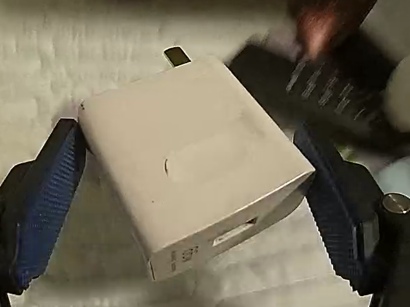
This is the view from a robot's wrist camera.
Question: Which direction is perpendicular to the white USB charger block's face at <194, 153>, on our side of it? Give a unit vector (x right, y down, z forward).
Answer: x=0.09, y=-0.52, z=-0.85

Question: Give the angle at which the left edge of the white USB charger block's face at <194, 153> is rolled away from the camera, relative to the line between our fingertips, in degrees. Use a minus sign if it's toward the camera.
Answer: -3

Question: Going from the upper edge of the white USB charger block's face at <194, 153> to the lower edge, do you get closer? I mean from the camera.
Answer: yes

